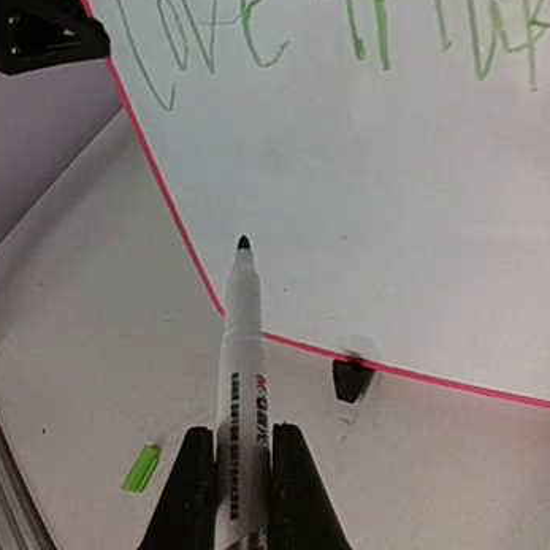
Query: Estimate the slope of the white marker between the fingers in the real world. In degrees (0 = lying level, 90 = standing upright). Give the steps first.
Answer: Ends: lower x=244, y=549; upper x=243, y=236
Axis, upper to lower (right, down, forward): (0.05, 0.56, -0.83)
Up: (-0.44, -0.49, -0.75)
Result: 19 deg.
